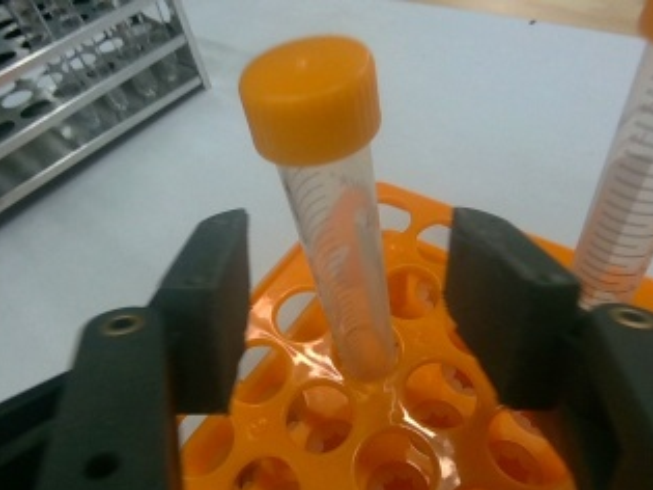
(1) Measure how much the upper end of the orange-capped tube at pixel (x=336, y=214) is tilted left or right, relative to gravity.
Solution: 2° left
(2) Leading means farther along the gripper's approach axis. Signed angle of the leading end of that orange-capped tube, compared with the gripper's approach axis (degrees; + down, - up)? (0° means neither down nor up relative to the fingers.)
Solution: 59
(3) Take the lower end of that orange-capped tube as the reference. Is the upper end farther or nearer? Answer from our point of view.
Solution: nearer
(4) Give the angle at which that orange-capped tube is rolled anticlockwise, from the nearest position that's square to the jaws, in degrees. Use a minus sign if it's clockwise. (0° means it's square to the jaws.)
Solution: 14
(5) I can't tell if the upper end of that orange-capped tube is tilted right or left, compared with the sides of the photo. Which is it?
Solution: left
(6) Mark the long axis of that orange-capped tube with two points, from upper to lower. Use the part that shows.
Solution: (x=294, y=41) and (x=375, y=379)
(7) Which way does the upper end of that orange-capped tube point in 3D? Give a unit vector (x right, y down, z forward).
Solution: x=-0.18, y=-0.65, z=-0.74
